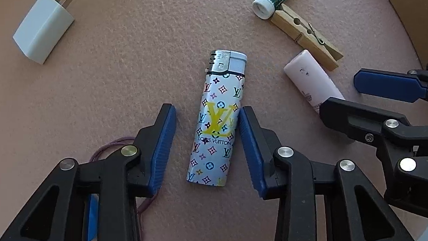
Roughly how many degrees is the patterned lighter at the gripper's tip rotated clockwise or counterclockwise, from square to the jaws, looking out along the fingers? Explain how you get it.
Ends: upper x=230, y=50; lower x=205, y=185
Axis, lower to upper (right, down, forward): x=0.17, y=-0.98, z=-0.01
Fingers: x=-0.04, y=-0.55, z=0.84
Result: Clockwise by 12 degrees
